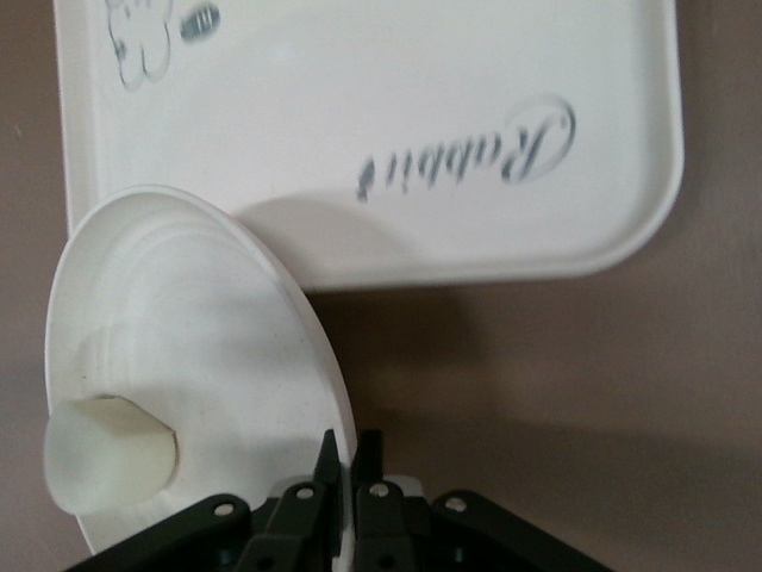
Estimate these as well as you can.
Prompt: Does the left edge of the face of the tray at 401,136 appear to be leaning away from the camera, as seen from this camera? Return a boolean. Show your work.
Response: Normal (right, down, forward): (-0.45, 0.02, -0.89)
Result: True

